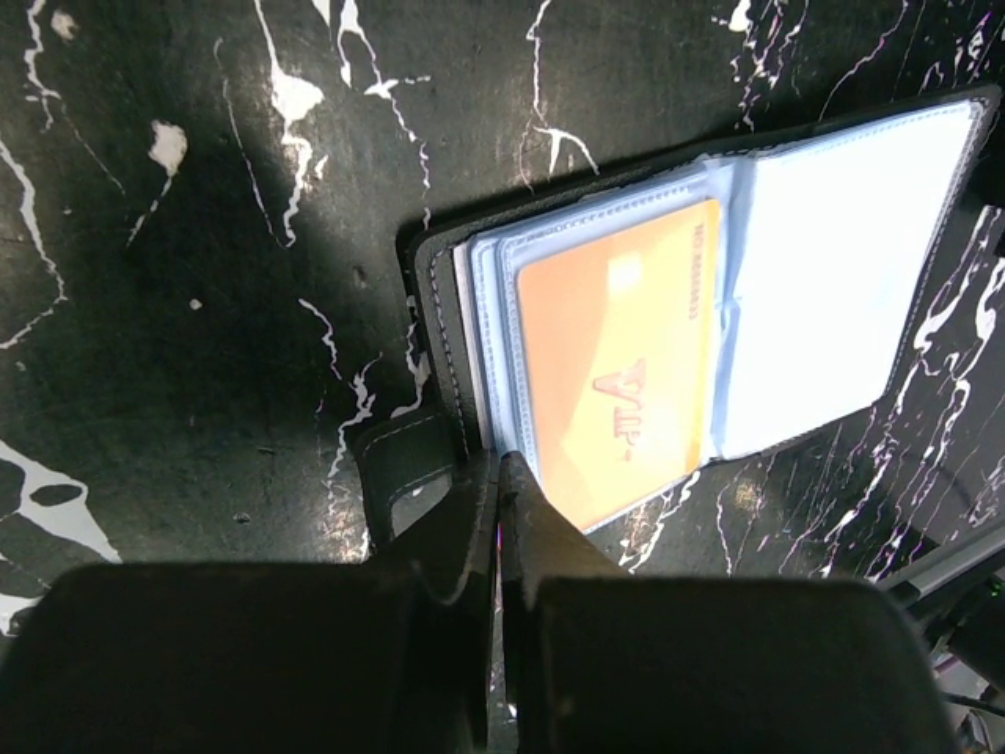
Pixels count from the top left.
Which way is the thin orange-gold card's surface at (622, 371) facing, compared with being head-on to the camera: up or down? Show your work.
Normal (right, down, forward): x=0.42, y=0.46, z=-0.78
Result: Down
